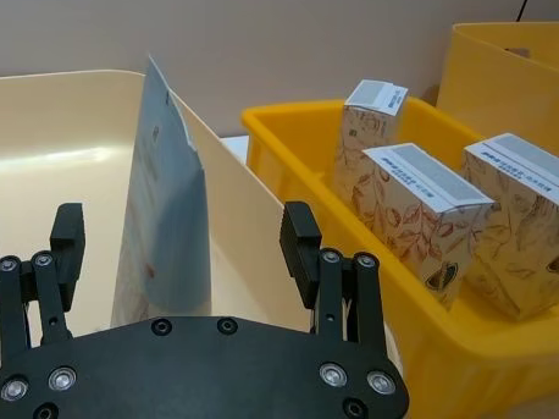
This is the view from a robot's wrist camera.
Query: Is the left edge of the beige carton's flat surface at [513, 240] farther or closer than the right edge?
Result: Farther
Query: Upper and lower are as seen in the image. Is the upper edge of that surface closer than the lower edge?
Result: Yes
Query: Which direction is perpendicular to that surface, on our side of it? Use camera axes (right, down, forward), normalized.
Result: x=-0.87, y=0.33, z=-0.36
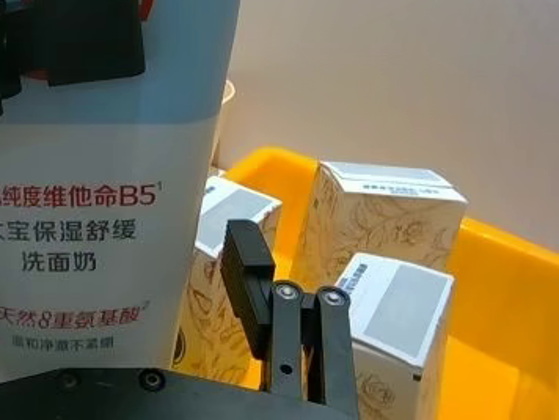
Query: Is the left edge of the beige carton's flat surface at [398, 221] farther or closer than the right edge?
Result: Closer
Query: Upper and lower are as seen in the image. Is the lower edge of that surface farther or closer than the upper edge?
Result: Farther
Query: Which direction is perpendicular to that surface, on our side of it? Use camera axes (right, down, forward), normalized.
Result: x=0.27, y=0.50, z=-0.82
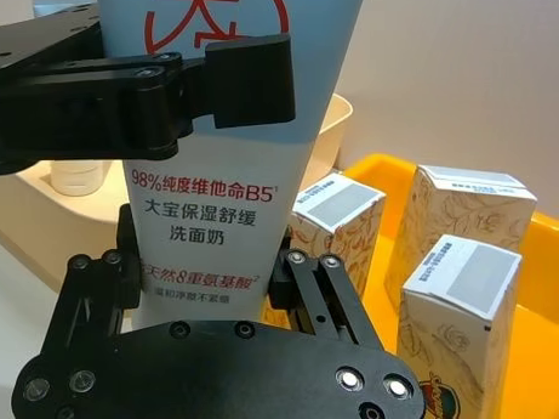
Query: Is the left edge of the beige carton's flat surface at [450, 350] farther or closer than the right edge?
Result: Farther
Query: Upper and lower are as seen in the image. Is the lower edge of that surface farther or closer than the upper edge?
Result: Farther
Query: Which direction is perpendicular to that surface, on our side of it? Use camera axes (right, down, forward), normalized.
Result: x=-0.56, y=0.36, z=-0.74
